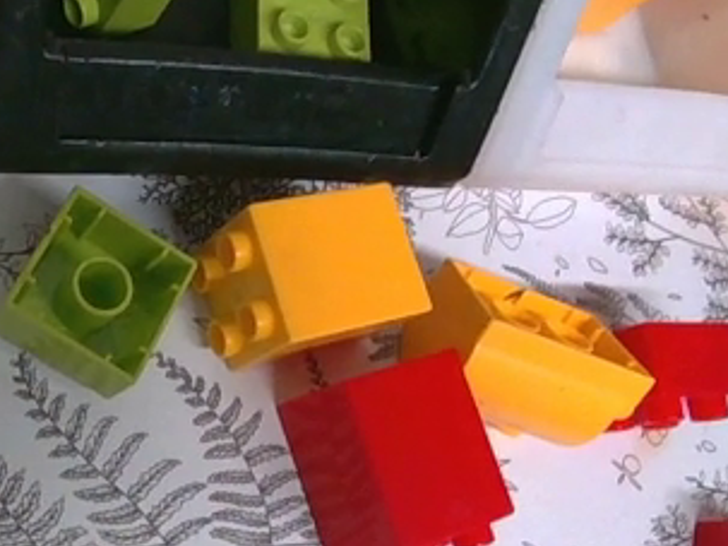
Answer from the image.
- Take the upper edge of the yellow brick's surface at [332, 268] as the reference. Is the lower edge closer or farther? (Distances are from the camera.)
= closer
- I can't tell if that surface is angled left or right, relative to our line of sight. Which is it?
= right
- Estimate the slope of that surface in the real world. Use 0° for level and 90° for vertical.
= 0°
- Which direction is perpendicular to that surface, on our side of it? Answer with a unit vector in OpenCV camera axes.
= [0.52, -0.28, -0.80]
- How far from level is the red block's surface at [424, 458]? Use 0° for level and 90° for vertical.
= 2°
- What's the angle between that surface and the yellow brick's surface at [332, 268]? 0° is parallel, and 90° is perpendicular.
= 2°
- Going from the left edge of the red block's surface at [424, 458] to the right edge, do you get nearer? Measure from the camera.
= no
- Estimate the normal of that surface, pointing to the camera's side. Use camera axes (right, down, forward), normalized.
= [0.49, -0.30, -0.82]
